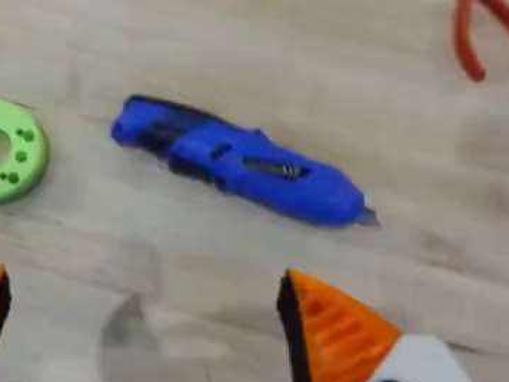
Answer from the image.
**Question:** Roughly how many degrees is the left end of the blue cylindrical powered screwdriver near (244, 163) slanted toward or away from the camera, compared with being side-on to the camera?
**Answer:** Away by 4 degrees

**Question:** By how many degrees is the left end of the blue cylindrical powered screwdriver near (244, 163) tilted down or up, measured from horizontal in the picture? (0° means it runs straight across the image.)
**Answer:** Up by 23 degrees

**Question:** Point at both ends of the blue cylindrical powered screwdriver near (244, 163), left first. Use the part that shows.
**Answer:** (119, 110) and (377, 221)

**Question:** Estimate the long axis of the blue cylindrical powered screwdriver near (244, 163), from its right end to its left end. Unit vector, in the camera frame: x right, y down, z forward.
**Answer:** x=-0.91, y=-0.42, z=0.03

